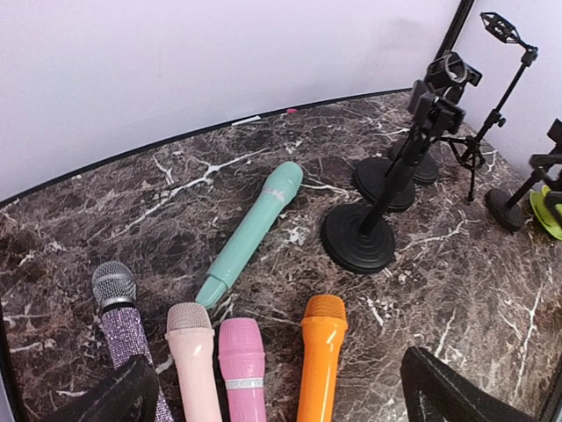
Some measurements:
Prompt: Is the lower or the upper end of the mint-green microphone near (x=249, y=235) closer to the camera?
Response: the lower end

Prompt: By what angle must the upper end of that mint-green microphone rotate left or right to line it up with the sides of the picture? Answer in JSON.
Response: {"turn": "left", "degrees": 35}

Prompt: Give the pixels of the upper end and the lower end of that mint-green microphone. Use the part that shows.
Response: (x=297, y=165) and (x=201, y=304)

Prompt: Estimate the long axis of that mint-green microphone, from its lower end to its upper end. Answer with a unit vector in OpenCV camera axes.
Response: [0.45, -0.70, 0.56]

